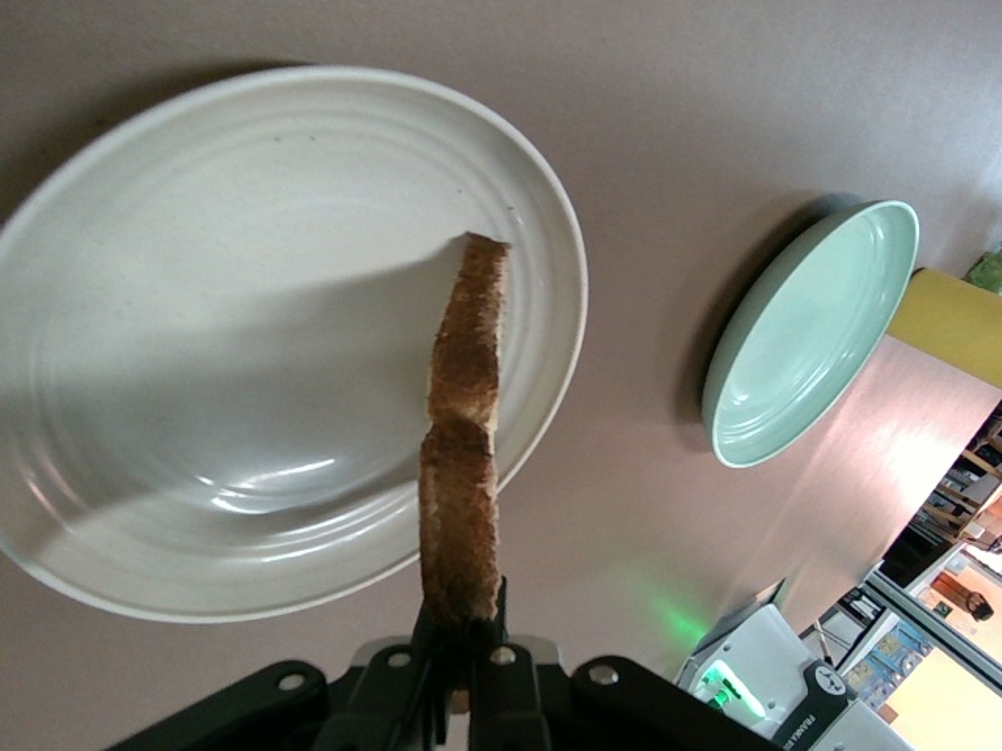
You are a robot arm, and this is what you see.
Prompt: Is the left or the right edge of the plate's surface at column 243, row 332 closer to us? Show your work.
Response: Normal (right, down, forward): x=0.58, y=0.51, z=-0.64
Result: Left

